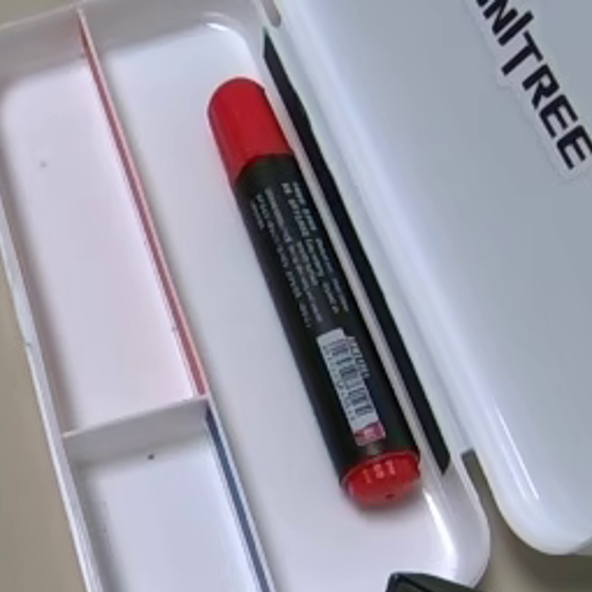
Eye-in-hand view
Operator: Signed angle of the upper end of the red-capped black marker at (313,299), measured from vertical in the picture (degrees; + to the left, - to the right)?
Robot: 21
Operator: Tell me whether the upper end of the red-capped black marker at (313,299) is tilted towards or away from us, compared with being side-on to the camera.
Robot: away
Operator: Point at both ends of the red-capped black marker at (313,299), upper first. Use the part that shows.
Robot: (228,82) and (391,502)
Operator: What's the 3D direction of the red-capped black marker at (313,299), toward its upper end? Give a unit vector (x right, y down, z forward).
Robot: x=-0.32, y=-0.79, z=0.52
